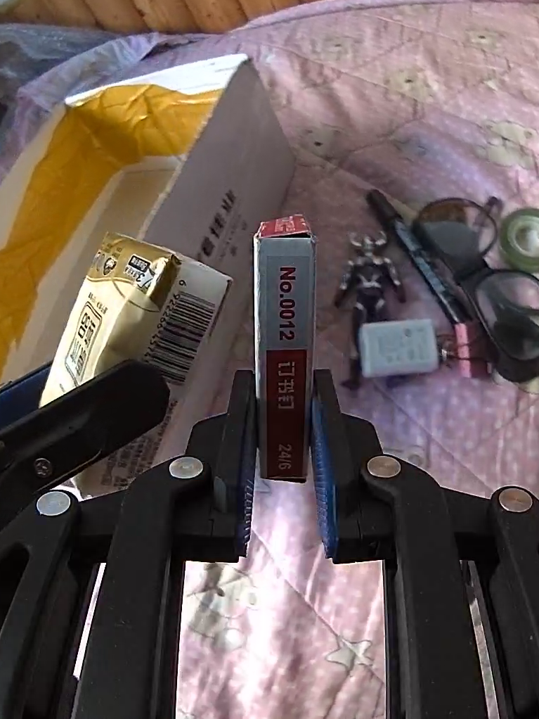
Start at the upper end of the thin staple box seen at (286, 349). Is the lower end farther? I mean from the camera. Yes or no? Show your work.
Ends: lower (285, 483); upper (285, 215)
Axis, upper to lower (right, down, forward): [0.01, 0.92, 0.40]
Result: Yes
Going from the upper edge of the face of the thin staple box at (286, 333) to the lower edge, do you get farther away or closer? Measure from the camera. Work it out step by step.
Normal (right, down, forward): [0.03, 0.41, -0.91]
Result: Farther away
